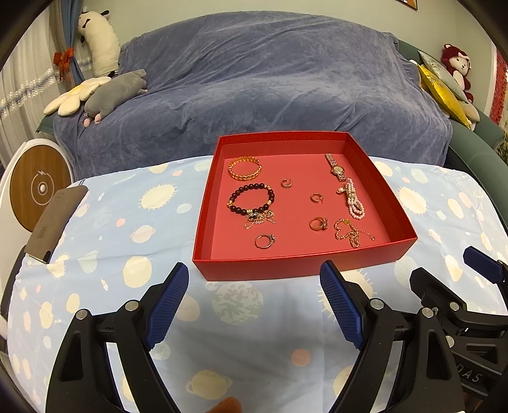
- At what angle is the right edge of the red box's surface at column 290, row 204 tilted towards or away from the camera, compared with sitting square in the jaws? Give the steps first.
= Normal (right, down, forward): [-0.07, -0.67, -0.74]
Line between the fingertips: [1.00, 0.01, 0.01]
Result: 5 deg towards
